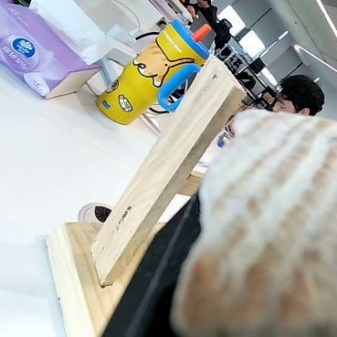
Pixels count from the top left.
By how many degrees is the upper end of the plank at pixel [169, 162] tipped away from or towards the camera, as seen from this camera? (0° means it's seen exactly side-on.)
Towards by 33°

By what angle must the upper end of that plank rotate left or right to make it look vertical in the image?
Turn it left by 33°

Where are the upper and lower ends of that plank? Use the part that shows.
[230, 68] and [93, 282]

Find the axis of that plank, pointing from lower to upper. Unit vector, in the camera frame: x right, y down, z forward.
x=0.44, y=-0.75, z=-0.49

